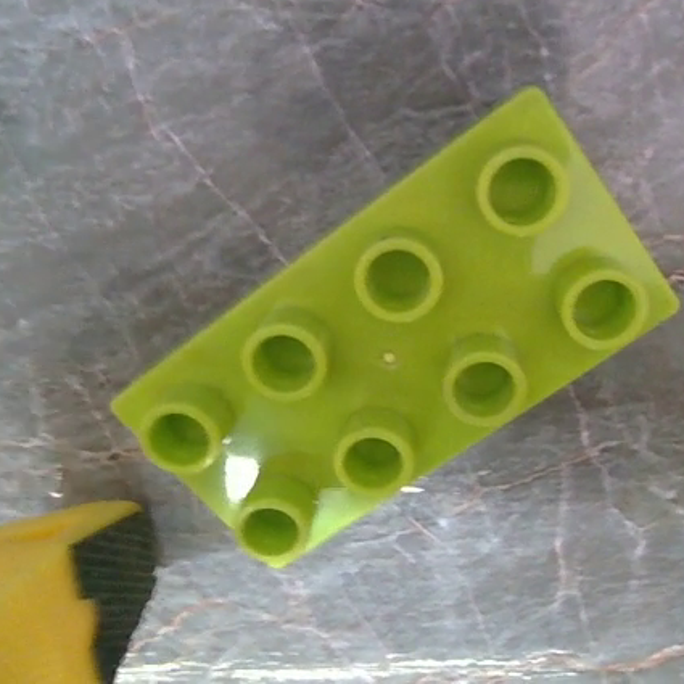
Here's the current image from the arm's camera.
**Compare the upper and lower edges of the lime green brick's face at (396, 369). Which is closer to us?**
upper

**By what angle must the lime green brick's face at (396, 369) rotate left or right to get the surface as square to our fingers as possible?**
turn it 1 degree right

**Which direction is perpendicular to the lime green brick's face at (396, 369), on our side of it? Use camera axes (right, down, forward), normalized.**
x=-0.17, y=0.34, z=-0.93

